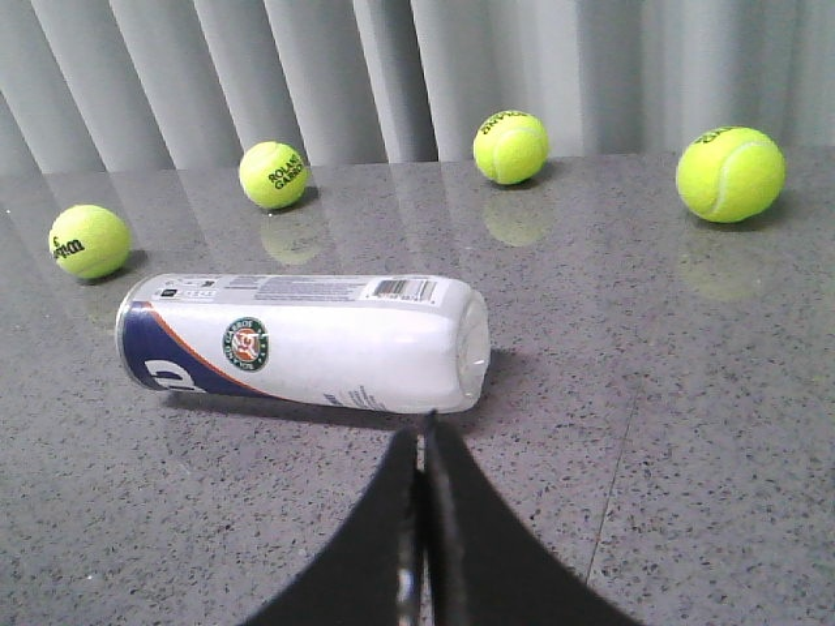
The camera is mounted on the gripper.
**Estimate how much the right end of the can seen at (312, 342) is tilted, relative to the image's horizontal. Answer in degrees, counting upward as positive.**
-3

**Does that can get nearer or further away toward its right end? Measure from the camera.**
nearer

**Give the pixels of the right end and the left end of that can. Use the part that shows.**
(489, 353) and (115, 331)

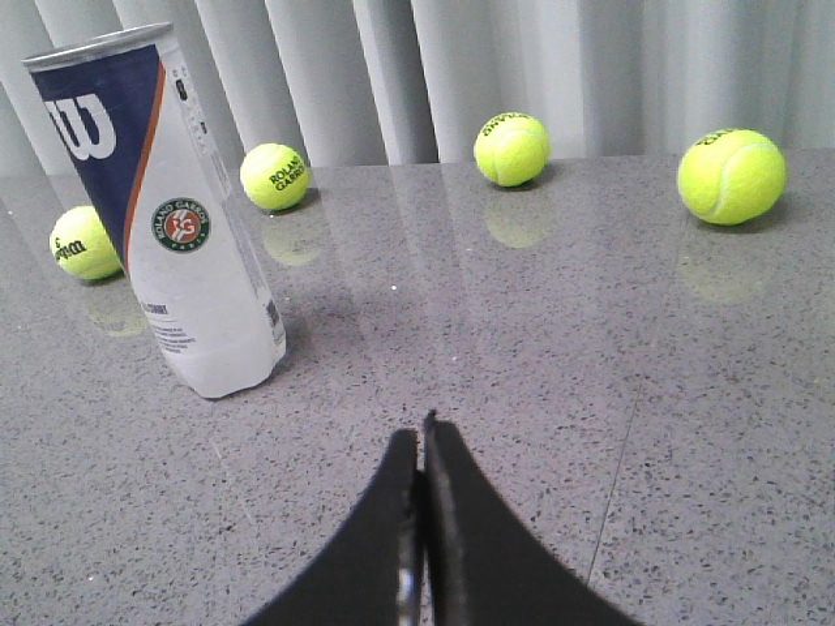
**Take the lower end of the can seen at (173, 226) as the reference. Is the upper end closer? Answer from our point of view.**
yes

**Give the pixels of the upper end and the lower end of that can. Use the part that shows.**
(96, 37) and (240, 391)

